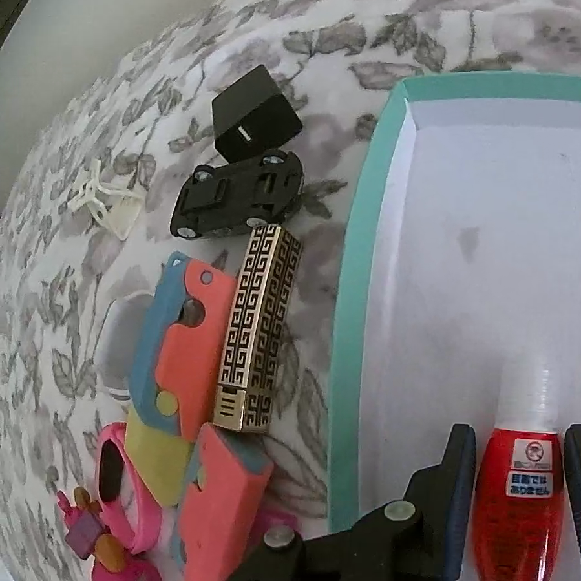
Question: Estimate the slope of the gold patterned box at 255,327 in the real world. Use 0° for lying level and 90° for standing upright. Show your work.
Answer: Ends: upper 283,225; lower 238,431
Axis, lower to upper (right, down, forward): [0.24, -0.94, 0.25]
Up: [-0.51, -0.31, -0.80]
Result: 2 degrees

